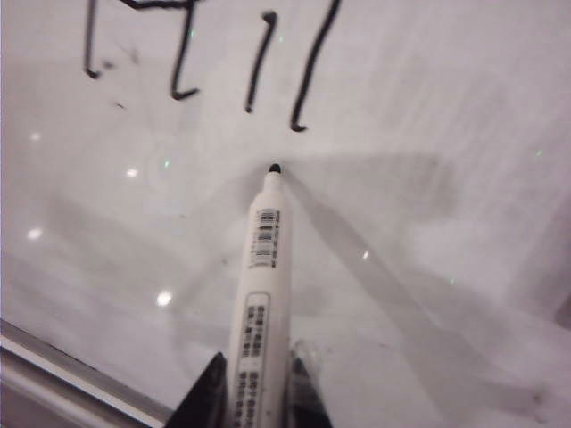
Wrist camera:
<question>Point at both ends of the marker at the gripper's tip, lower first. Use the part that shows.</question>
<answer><252, 427> and <274, 164></answer>
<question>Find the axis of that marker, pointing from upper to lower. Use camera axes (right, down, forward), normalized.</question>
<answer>[-0.03, 0.65, -0.76]</answer>
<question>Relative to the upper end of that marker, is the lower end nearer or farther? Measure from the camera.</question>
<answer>nearer</answer>
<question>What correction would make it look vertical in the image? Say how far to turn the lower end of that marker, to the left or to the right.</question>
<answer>turn it right by 5°</answer>
